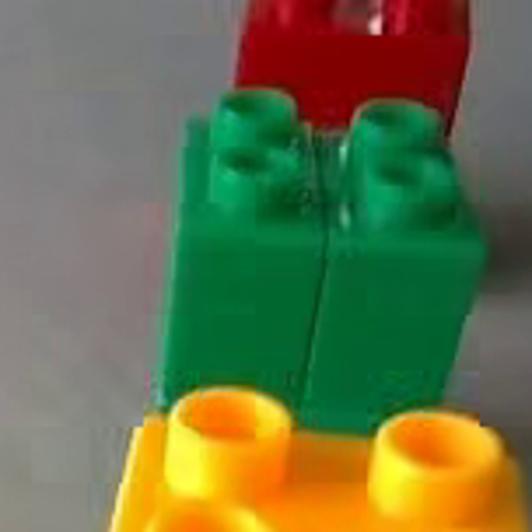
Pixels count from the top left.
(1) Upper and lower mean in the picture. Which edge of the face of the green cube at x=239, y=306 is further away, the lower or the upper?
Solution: The lower edge
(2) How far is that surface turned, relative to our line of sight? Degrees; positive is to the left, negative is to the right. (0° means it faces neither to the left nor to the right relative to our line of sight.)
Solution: 1
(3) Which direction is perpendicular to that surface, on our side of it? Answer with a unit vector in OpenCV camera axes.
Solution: (0.00, 0.36, -0.93)
